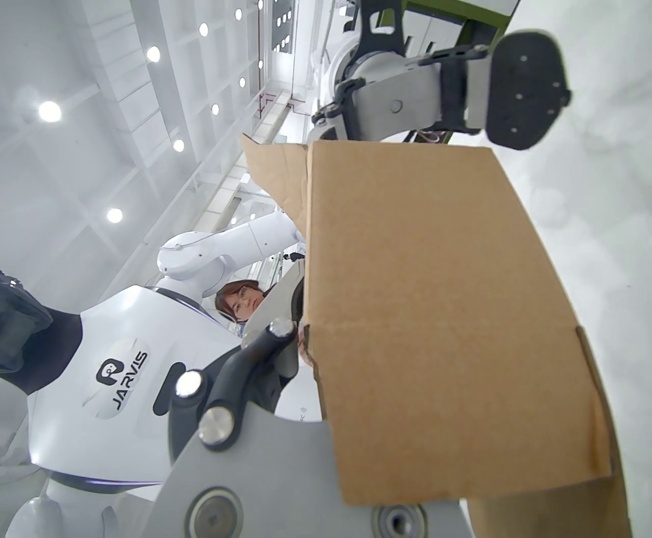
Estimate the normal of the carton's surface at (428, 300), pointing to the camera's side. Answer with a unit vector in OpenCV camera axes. [0.04, -0.47, -0.88]
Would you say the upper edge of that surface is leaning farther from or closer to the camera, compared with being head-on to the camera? farther from the camera
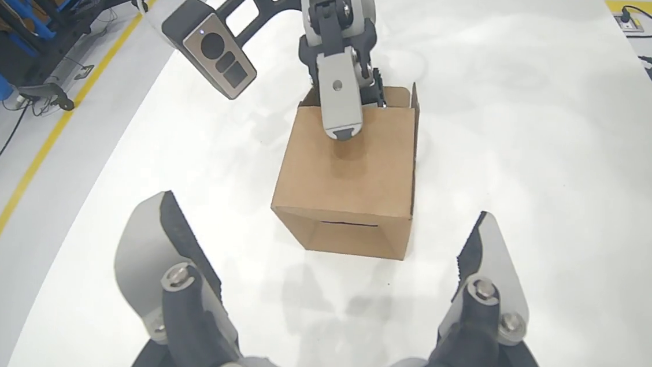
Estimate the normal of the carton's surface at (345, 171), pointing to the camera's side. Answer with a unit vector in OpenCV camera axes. [-0.17, -0.49, -0.85]
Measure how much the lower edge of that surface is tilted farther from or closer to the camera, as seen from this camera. 32 degrees closer to the camera
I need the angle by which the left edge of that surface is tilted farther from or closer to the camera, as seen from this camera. 7 degrees farther from the camera
